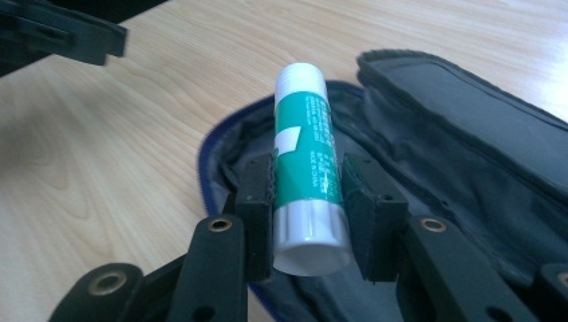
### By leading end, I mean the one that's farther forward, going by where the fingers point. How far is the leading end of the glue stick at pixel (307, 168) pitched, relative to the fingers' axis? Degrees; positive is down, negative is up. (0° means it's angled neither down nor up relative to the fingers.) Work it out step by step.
Ends: upper (297, 63); lower (316, 275)
Axis, lower to upper (right, down, forward): [-0.02, -0.78, 0.63]
Fingers: [-0.01, -0.31, 0.95]
Result: -33

